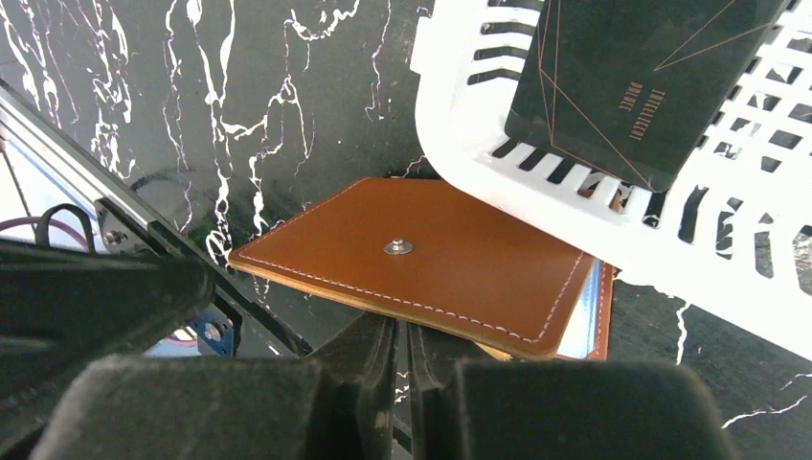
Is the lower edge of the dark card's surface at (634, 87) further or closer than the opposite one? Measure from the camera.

further

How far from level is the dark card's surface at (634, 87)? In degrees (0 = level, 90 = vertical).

2 deg

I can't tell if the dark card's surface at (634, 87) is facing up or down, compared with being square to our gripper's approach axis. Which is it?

up

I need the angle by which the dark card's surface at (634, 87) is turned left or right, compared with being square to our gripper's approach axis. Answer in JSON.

{"direction": "left", "degrees": 33}

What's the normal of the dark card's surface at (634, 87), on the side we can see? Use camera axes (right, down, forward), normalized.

x=-0.50, y=0.42, z=-0.75

